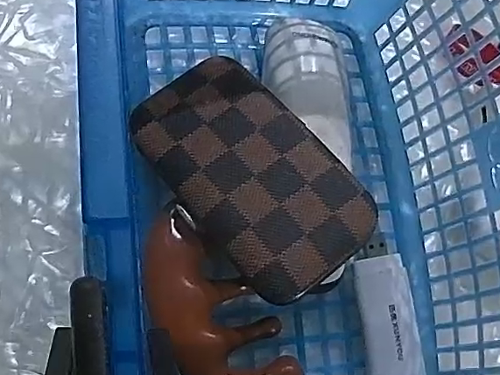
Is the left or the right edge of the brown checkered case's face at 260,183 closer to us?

Left.

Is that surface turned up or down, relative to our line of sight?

Up.

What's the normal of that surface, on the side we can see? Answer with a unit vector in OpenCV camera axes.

x=0.12, y=-0.34, z=-0.93

